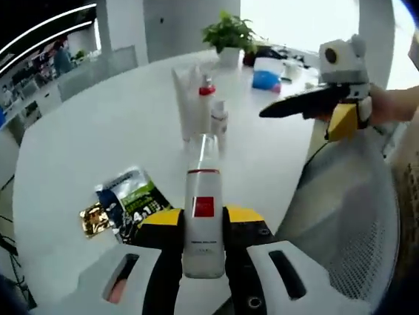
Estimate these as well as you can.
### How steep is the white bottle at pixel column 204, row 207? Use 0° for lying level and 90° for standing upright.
11°.

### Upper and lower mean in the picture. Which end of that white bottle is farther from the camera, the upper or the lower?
Upper.

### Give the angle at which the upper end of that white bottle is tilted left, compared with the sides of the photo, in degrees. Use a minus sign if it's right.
-1

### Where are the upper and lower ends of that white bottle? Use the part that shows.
column 205, row 134 and column 202, row 278

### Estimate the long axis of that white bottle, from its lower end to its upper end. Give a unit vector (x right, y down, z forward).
[-0.01, -0.85, 0.52]

